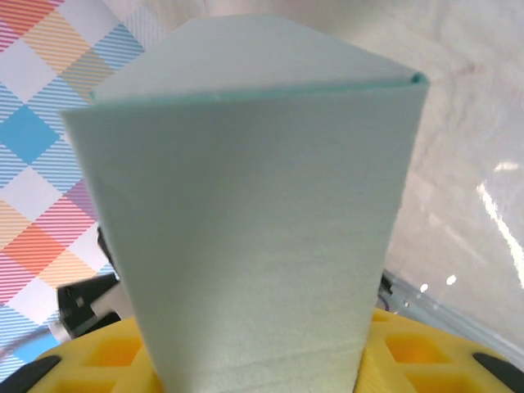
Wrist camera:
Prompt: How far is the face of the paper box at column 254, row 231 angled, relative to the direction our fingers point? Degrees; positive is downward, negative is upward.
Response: 1

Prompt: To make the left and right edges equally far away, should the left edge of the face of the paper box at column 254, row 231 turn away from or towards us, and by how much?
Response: turn it away from us by 7°

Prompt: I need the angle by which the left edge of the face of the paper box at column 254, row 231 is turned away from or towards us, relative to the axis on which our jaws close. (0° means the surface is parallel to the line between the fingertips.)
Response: towards by 7°

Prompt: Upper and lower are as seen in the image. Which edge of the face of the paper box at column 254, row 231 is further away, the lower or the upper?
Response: lower

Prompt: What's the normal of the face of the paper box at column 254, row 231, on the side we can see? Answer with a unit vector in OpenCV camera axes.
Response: [0.12, 0.44, -0.89]

